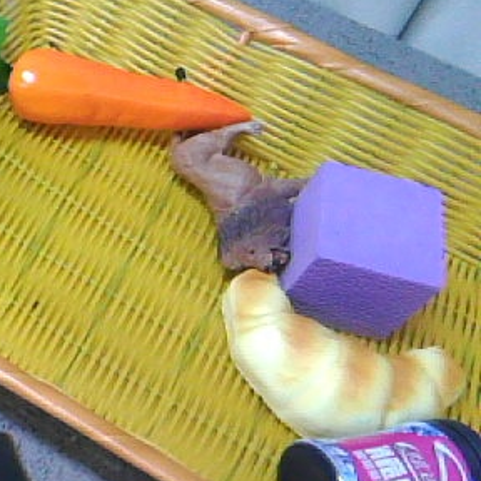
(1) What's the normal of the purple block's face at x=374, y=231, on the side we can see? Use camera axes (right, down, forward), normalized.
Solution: [0.33, -0.54, -0.78]
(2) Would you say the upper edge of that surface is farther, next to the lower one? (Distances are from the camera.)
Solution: Yep
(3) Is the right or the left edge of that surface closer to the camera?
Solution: Left
